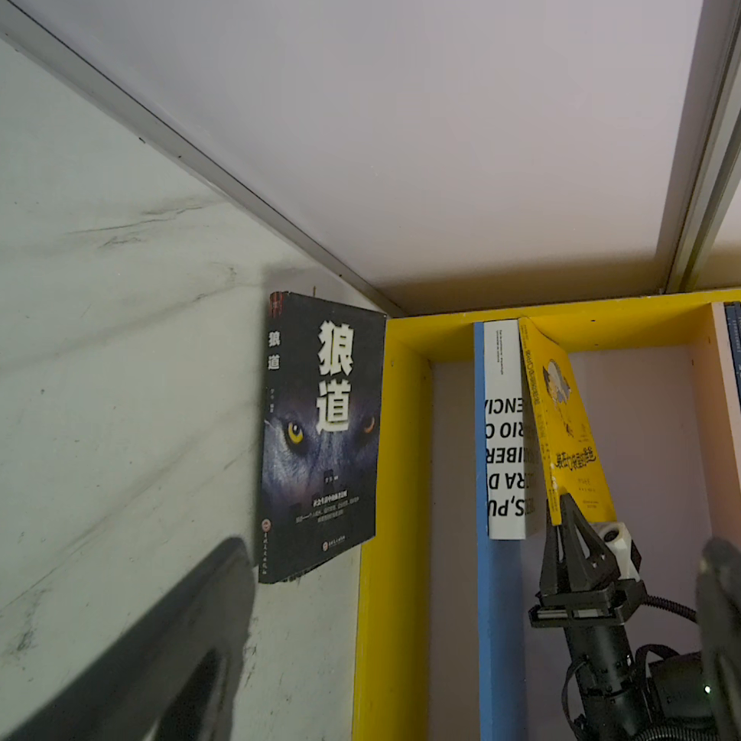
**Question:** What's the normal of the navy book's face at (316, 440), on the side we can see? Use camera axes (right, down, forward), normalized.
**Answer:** [0.84, -0.01, -0.55]

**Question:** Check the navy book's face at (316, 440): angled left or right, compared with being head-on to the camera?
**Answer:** Right

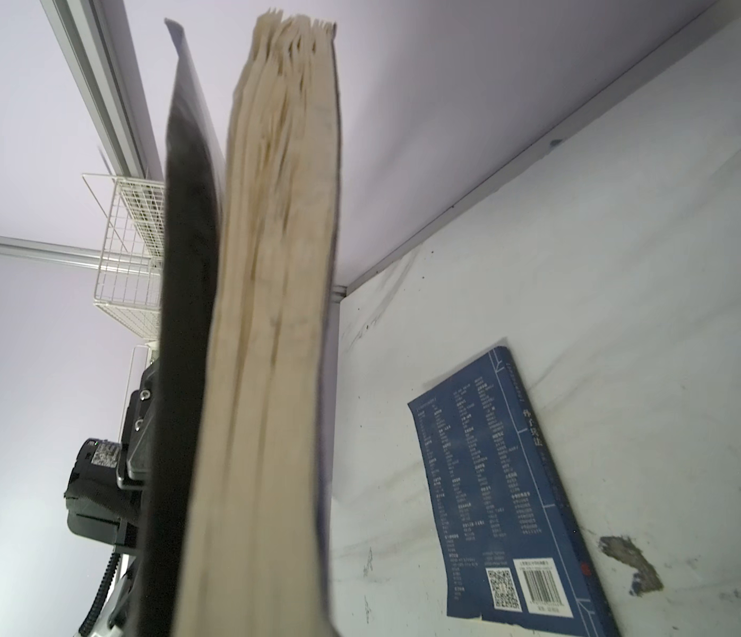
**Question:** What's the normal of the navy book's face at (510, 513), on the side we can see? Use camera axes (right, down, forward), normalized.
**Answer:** [-0.88, -0.14, -0.45]

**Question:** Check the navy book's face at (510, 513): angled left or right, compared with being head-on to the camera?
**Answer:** Left

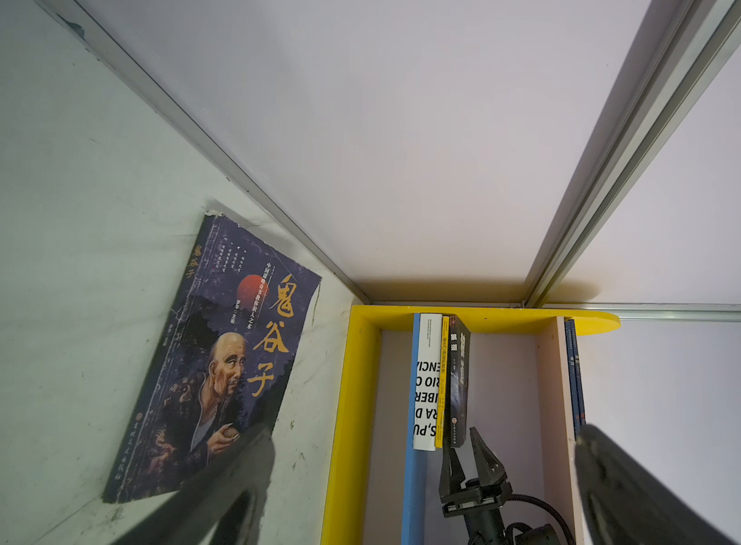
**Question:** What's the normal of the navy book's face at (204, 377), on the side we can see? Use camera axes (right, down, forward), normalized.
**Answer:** [0.94, 0.00, -0.34]

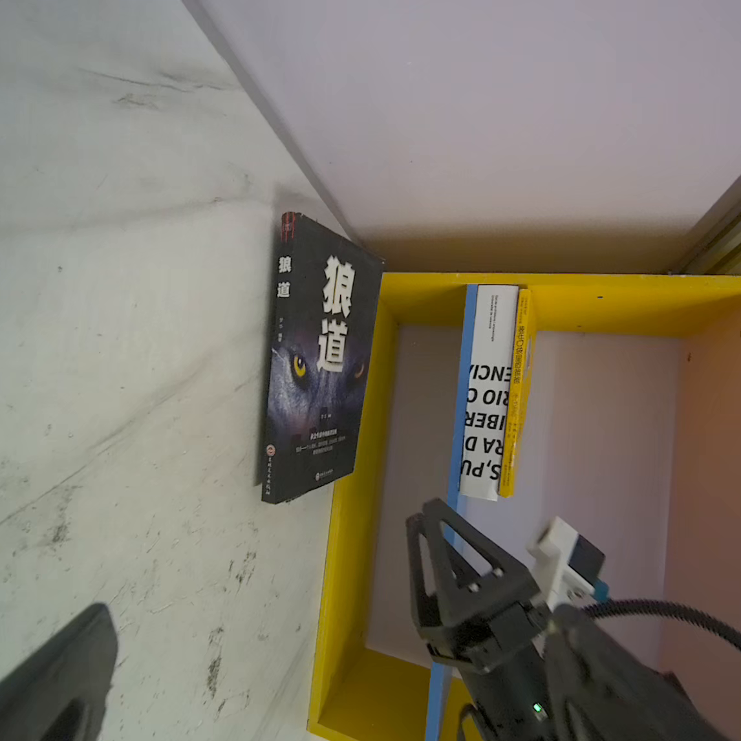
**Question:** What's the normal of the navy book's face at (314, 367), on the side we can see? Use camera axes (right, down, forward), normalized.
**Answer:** [0.90, 0.11, -0.42]

